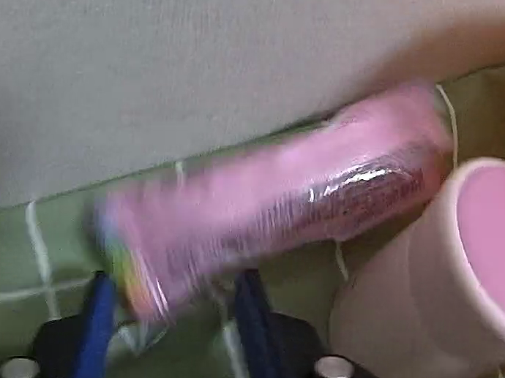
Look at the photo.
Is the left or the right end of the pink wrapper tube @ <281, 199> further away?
the right end
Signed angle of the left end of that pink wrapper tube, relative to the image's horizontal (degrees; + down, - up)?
22
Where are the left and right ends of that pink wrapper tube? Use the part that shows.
<108, 265> and <450, 127>
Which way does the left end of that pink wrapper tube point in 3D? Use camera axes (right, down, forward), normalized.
x=-0.93, y=0.37, z=-0.08
